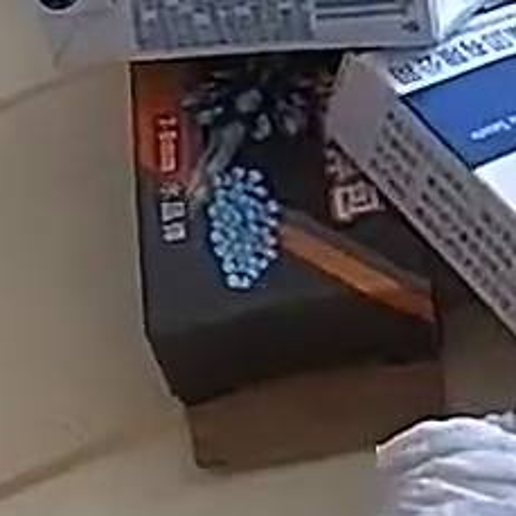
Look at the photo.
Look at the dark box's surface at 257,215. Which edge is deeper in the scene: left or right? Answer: left
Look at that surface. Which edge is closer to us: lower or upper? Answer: lower
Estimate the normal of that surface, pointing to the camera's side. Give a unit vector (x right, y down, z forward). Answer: x=-0.19, y=-0.58, z=-0.79
